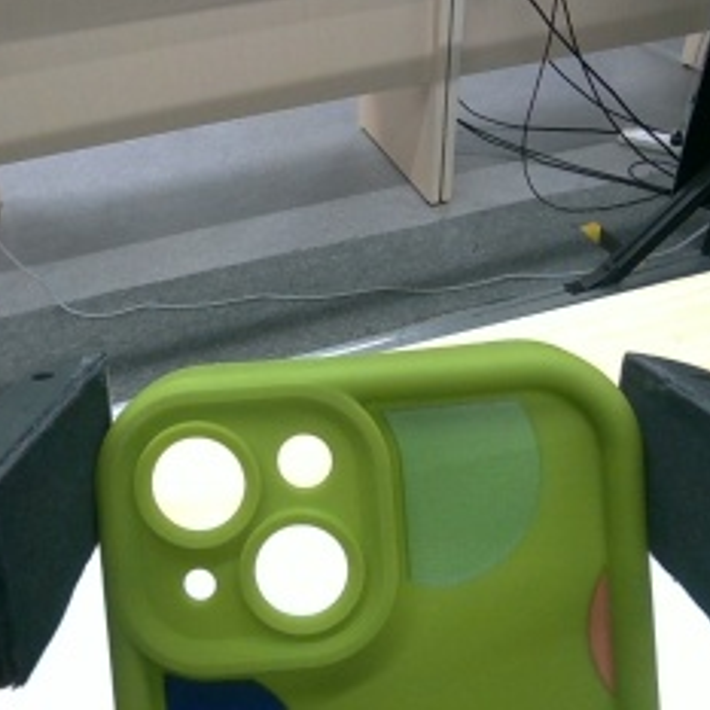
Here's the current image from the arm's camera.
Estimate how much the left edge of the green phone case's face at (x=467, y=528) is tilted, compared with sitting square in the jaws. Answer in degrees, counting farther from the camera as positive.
-2
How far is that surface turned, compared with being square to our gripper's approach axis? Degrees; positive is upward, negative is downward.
17
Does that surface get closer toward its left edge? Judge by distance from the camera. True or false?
true
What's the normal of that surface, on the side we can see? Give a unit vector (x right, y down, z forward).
x=0.11, y=0.03, z=-0.99
